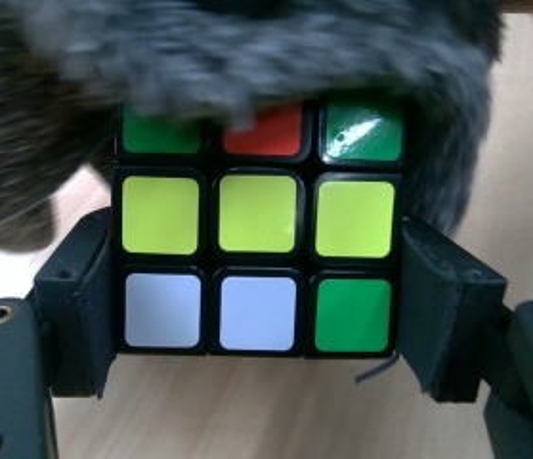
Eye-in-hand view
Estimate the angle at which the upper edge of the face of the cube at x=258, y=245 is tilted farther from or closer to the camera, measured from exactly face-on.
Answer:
closer to the camera by 7 degrees
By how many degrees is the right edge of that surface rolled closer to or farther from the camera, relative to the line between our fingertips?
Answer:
closer to the camera by 2 degrees
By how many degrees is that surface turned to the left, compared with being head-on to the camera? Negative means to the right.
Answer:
-5
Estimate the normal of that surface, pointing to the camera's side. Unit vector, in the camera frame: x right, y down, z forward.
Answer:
(0.10, 0.08, -0.99)
